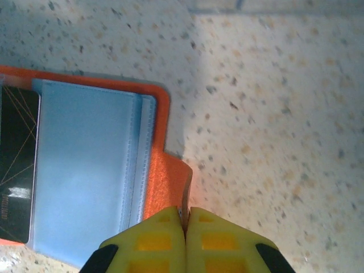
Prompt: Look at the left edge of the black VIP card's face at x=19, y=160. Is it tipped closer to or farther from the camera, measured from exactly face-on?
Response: Farther from the camera

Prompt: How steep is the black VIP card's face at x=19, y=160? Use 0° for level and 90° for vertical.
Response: 9°

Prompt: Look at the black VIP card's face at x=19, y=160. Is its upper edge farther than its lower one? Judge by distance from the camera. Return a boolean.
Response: False

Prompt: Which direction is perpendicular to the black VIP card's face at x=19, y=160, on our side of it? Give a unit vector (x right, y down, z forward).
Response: x=-0.14, y=0.10, z=-0.99

